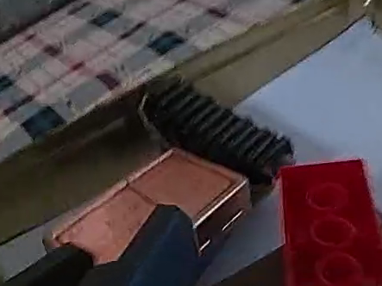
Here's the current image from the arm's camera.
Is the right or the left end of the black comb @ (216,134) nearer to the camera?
right
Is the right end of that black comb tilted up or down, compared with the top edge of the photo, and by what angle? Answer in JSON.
{"direction": "down", "degrees": 28}
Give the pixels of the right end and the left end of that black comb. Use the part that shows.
(289,172) and (144,94)
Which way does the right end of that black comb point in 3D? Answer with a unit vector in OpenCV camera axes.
(0.77, 0.42, -0.47)
